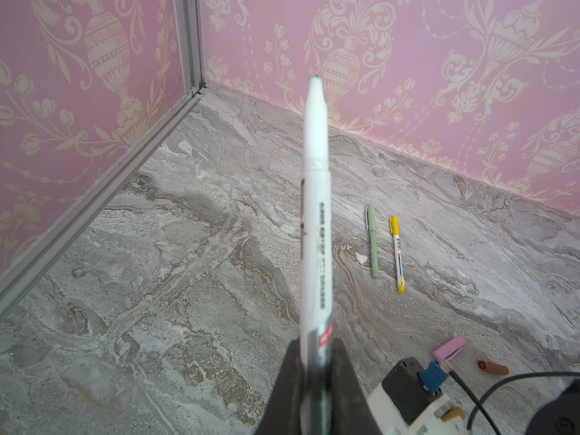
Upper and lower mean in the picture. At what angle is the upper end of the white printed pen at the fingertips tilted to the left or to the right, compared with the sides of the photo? 0°.
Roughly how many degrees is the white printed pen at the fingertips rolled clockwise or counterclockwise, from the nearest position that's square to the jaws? 0°.
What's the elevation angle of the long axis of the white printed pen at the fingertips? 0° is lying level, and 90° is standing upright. 34°.
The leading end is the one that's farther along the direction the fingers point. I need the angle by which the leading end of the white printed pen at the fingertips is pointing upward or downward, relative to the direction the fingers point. Up by 60°.
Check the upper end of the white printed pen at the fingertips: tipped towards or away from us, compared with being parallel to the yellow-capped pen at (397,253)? Towards.
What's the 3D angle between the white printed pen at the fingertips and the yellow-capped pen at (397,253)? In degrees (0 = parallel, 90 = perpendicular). 39°.
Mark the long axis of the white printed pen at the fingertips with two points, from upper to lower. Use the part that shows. (315,76) and (317,434)
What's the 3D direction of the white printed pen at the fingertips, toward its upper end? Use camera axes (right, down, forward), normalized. [0.00, -1.00, 0.04]
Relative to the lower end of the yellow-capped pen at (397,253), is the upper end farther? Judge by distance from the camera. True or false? True.
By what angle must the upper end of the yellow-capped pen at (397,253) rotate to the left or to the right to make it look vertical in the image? Turn it right by 6°.
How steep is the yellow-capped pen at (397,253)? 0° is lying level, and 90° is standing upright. 1°.
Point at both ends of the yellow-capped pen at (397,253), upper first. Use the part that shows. (393,216) and (401,292)
